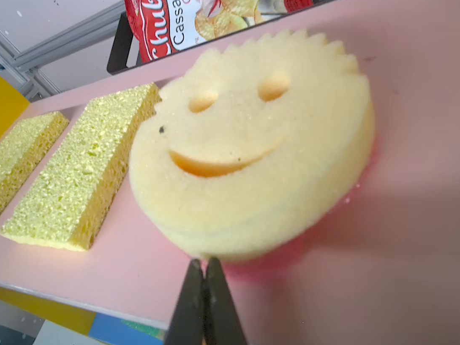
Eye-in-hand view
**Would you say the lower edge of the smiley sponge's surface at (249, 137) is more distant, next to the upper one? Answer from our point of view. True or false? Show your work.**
Normal (right, down, forward): [-0.38, -0.57, -0.73]
Result: false

